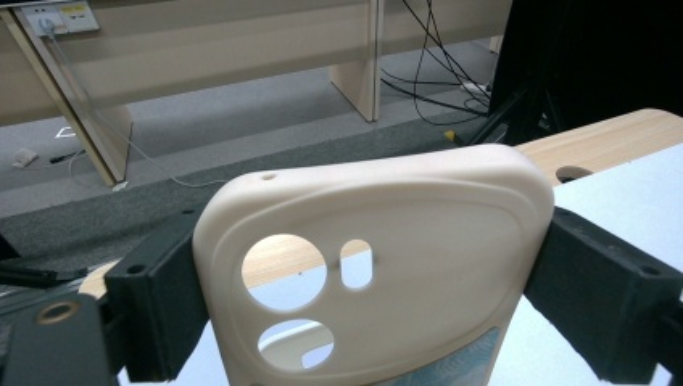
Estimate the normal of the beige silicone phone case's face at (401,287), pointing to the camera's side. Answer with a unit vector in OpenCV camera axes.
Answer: [0.12, 0.40, -0.91]
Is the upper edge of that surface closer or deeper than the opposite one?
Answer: closer
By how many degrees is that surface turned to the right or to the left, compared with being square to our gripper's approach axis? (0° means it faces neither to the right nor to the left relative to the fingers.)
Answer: 7 deg right
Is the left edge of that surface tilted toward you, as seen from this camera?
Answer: yes
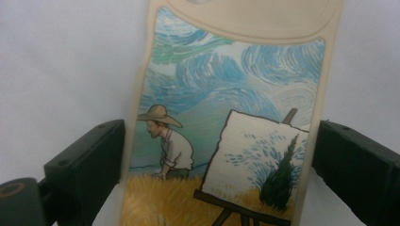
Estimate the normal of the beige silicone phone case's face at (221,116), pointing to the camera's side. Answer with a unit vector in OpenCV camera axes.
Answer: [0.03, -0.01, -1.00]
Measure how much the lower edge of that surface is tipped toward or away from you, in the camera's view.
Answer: 0 deg
